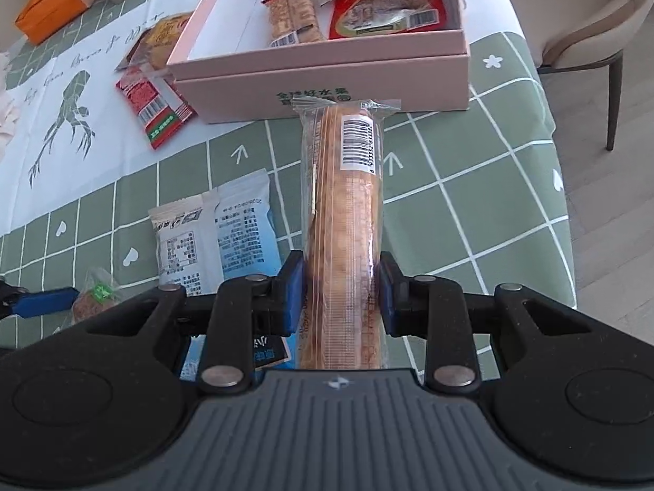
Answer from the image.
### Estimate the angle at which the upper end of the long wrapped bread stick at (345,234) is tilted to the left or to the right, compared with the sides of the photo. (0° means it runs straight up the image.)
To the right by 2°

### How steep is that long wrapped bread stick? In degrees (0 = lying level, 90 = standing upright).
1°

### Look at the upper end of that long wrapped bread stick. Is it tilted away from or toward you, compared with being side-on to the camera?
Away from me

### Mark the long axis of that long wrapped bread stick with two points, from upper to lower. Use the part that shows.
(349,97) and (341,370)

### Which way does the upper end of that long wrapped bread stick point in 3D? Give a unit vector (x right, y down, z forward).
[0.04, -0.95, 0.30]

